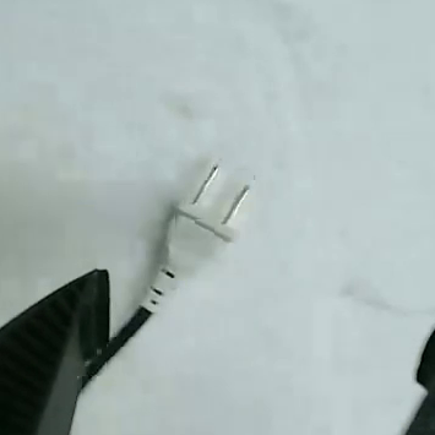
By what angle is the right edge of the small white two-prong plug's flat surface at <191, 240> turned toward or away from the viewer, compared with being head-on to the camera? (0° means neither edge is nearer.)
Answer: 2 degrees away
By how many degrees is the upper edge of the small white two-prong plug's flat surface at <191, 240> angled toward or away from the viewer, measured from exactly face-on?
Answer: 5 degrees toward
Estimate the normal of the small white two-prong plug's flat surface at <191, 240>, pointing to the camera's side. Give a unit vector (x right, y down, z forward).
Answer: x=0.08, y=0.04, z=-1.00
